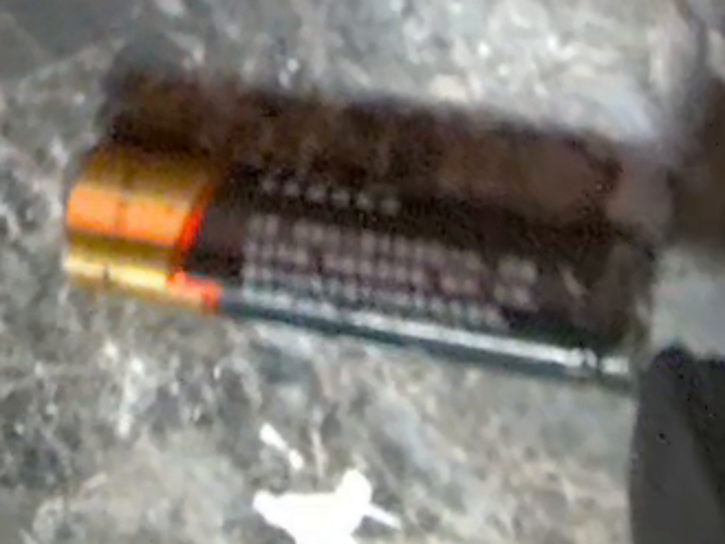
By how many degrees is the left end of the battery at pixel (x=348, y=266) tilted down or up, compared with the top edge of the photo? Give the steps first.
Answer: Ends: left (x=64, y=209); right (x=649, y=325)
Result: 11 deg up
